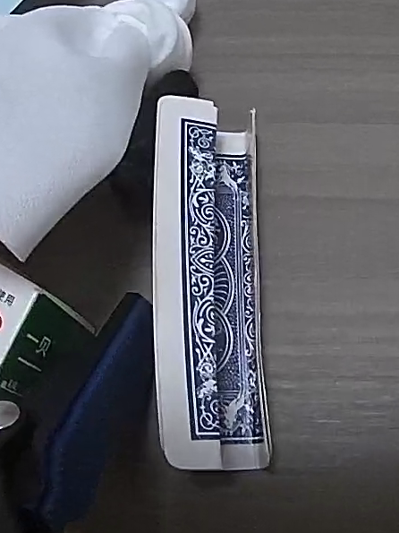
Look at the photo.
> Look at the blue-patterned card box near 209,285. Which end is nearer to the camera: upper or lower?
The lower end
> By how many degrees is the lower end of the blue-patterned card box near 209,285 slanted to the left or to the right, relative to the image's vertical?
To the right by 3°
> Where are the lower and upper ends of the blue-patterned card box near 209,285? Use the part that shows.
223,473 and 206,95
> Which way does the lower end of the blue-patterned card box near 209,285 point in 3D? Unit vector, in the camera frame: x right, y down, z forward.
(0.02, 0.96, -0.27)
